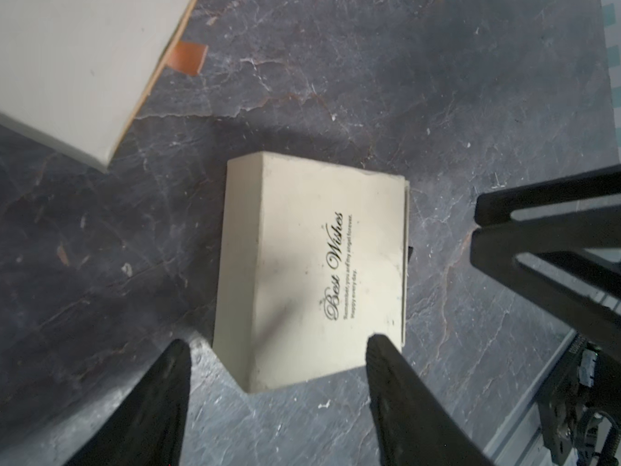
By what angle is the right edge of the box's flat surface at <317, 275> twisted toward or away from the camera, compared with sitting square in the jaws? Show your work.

Normal (right, down, forward): [0.57, 0.08, -0.82]
Line between the fingertips: [0.99, -0.01, 0.11]
Result: away from the camera by 29 degrees

